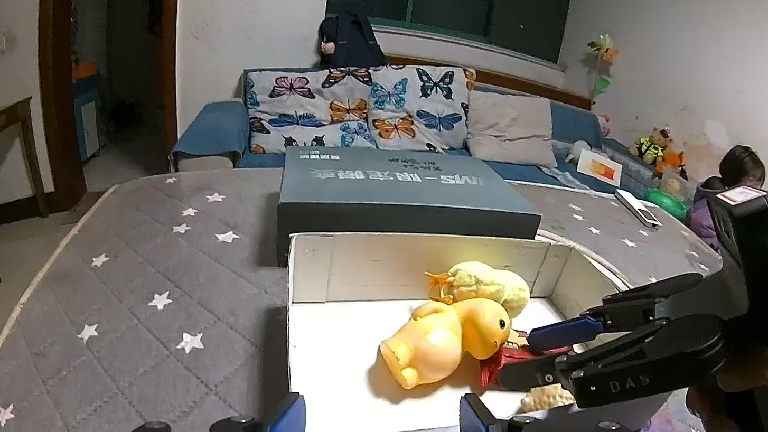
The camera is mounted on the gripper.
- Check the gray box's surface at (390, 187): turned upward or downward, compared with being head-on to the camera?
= Up
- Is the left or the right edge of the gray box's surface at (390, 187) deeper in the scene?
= Right
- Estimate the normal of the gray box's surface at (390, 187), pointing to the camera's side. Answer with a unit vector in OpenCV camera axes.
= x=0.11, y=-0.90, z=-0.42
